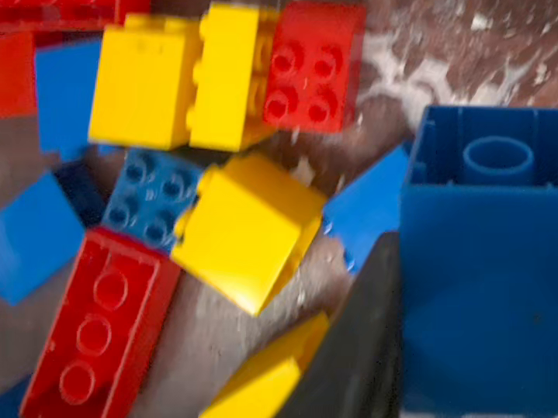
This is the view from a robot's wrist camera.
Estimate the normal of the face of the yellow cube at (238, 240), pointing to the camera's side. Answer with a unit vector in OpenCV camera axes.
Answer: x=-0.41, y=0.28, z=-0.87
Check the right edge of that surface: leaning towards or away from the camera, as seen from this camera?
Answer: Towards the camera
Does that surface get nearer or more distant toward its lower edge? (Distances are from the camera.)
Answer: More distant
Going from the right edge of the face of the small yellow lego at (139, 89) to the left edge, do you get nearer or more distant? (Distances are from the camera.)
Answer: More distant
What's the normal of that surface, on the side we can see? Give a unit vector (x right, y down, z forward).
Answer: x=-0.39, y=0.29, z=-0.87
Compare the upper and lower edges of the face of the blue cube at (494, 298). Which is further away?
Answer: The lower edge
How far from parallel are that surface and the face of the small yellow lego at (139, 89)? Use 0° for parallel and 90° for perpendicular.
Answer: 9 degrees
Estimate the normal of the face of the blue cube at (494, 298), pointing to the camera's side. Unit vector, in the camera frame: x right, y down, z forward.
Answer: x=-0.33, y=0.43, z=-0.84
